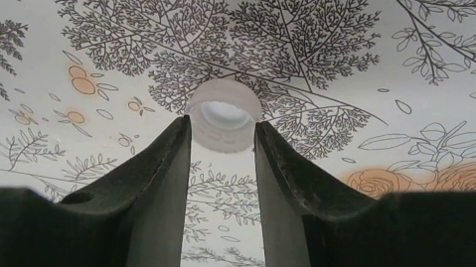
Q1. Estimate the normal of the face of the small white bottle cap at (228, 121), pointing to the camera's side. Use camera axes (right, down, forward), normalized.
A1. x=-0.12, y=0.52, z=-0.85

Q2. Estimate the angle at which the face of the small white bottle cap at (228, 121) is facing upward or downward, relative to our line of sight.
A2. 30° downward

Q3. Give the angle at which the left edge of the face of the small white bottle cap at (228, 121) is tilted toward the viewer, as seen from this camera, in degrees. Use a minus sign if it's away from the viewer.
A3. -10

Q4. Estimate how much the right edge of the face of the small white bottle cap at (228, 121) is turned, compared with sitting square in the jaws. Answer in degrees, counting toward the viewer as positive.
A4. 8

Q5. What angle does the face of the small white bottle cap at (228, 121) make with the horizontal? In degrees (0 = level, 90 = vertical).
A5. 16°

